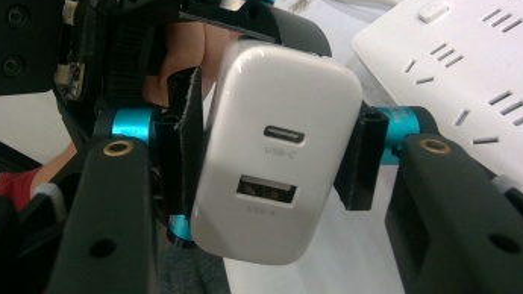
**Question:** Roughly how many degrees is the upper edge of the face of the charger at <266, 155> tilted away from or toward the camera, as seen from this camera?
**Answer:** 22° toward.

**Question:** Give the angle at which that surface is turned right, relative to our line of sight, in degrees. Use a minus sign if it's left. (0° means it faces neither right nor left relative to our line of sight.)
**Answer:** 6

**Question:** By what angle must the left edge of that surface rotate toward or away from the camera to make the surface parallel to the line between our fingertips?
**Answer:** 0°.

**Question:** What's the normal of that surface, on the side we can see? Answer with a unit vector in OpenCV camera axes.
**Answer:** x=0.08, y=0.34, z=-0.94

